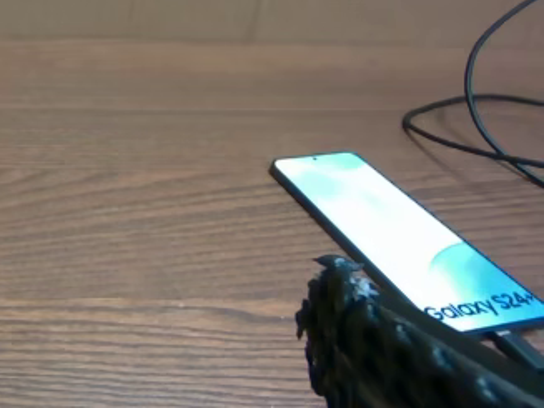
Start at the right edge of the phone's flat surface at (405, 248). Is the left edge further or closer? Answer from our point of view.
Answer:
Closer.
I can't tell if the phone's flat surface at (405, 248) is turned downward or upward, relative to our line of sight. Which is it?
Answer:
Up.
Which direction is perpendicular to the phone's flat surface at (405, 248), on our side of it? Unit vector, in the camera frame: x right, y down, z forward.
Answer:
[0.26, -0.76, -0.59]
